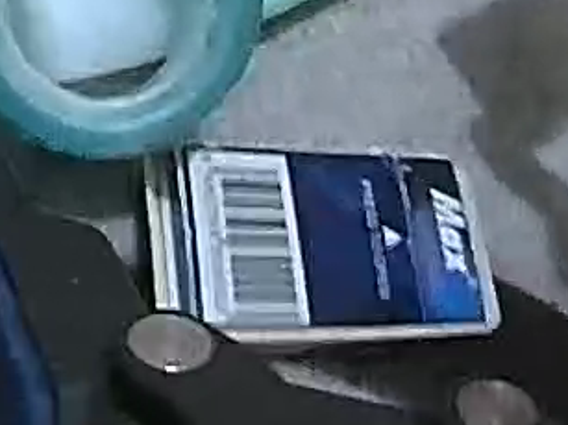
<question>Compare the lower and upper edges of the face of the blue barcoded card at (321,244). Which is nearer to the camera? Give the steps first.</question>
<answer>Normal (right, down, forward): x=0.46, y=-0.45, z=-0.76
Result: The lower edge</answer>
